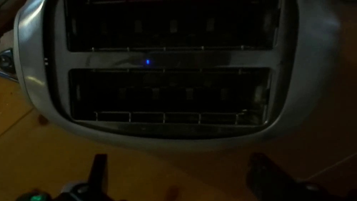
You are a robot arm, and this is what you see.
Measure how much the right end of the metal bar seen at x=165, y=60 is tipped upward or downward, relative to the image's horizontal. 0 degrees.
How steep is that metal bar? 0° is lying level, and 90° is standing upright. 1 degree.
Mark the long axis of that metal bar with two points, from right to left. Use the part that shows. x=280, y=59 and x=62, y=61
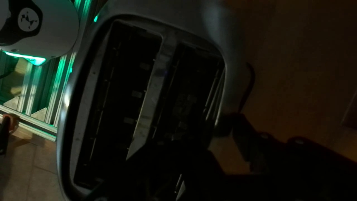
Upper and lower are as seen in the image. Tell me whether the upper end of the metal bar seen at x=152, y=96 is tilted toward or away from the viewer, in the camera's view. Toward the viewer.
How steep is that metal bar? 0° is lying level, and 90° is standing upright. 1 degree.
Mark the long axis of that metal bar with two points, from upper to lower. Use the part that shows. x=172, y=32 and x=132, y=160
